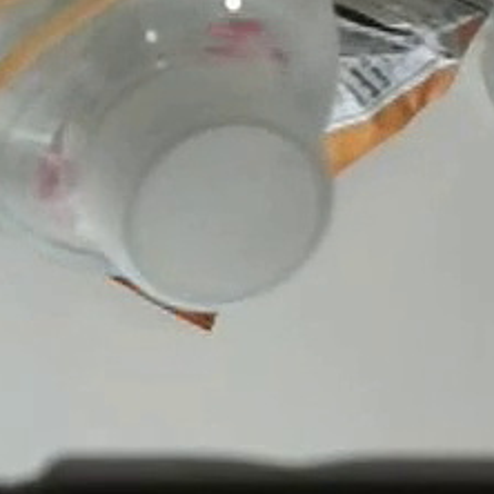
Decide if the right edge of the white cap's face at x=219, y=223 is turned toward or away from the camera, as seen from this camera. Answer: Away.
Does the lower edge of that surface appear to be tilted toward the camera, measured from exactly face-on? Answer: No.
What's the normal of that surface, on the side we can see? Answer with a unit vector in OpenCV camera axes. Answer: [0.53, 0.51, -0.68]
